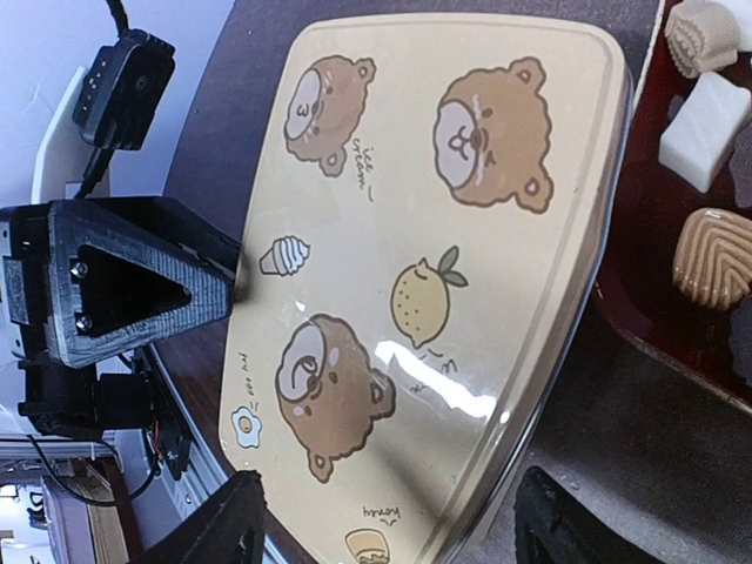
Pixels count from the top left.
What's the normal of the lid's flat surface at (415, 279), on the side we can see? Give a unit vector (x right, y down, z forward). x=-0.64, y=0.00, z=-0.77
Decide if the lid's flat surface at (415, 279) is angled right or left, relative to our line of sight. left
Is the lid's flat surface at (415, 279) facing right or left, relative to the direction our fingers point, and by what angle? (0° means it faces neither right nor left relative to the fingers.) 41 deg left
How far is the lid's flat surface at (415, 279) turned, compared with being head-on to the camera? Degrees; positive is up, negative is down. 0
